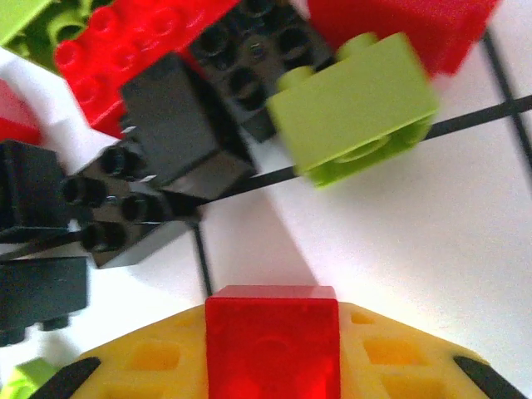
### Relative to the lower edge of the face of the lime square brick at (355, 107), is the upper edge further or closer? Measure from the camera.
Further.

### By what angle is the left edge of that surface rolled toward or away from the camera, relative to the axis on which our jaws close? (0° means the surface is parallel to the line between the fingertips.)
15° away.

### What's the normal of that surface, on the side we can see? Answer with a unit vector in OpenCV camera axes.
x=-0.28, y=-0.08, z=-0.96

